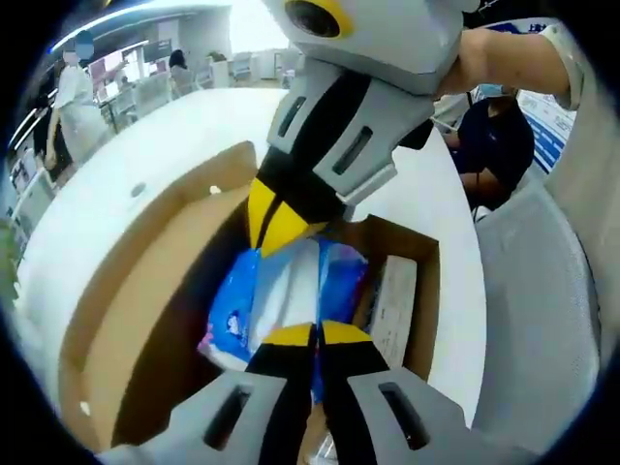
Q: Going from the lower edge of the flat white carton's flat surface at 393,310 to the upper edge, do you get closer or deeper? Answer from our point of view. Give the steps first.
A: Normal (right, down, forward): x=0.01, y=-0.62, z=-0.78
Result: deeper
